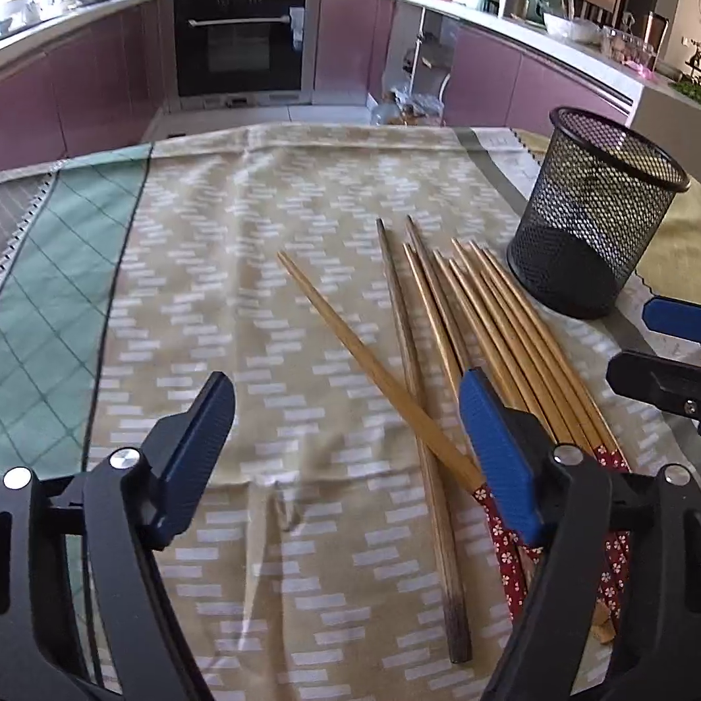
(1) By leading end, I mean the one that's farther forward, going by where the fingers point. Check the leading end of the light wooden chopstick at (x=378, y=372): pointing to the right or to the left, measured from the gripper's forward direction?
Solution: Left.
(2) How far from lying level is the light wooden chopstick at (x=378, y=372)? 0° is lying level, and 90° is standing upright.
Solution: 3°.
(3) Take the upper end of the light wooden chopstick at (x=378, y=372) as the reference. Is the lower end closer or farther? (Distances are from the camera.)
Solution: Closer.
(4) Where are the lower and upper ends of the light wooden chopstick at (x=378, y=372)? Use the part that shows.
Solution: (x=479, y=488) and (x=278, y=252)
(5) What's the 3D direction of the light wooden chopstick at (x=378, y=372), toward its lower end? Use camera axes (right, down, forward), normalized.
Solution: x=0.56, y=0.68, z=-0.48
